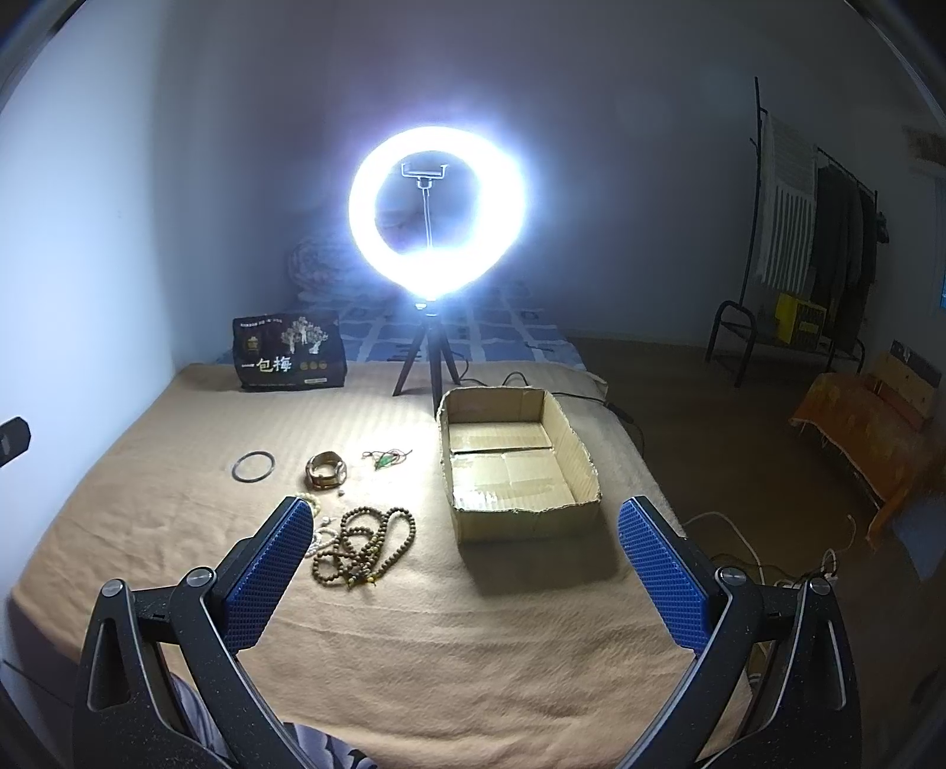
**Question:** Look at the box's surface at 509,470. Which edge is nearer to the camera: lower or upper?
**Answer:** The lower edge

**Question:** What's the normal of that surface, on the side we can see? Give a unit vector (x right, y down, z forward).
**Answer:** [0.03, -0.89, -0.46]

